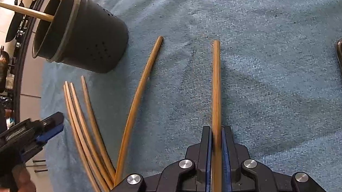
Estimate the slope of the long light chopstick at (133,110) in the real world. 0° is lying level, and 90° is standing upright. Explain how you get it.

Ends: upper (161,36); lower (117,186)
Axis, lower to upper (right, down, forward): [0.32, -0.95, 0.04]
Up: [-0.51, -0.10, -0.86]
Result: 6°.

